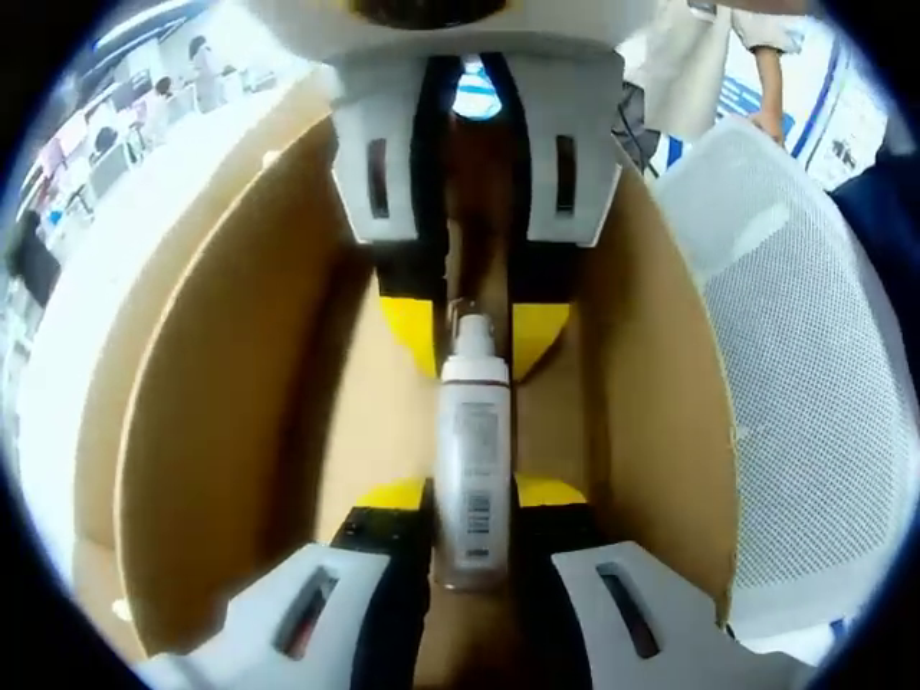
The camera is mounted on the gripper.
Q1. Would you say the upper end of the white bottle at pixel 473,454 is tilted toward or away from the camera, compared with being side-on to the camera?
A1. Away from the camera.

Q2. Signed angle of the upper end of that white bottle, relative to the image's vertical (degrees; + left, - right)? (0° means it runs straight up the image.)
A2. -1

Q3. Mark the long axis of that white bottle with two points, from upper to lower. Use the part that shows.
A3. 474,315 and 471,590

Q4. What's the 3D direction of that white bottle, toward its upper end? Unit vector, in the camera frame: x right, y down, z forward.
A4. (0.03, -0.87, 0.49)

